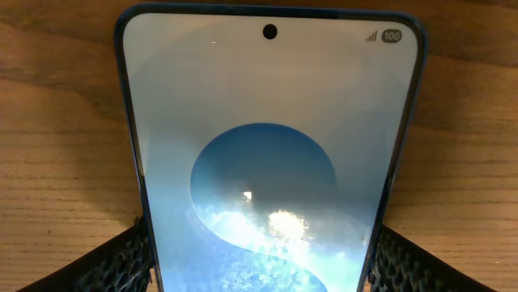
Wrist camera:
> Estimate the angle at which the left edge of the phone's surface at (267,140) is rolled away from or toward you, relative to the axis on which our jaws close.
away by 1 degree
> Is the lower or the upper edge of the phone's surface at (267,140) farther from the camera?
lower
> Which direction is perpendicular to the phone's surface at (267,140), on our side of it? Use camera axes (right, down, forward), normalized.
(-0.02, 0.39, -0.92)
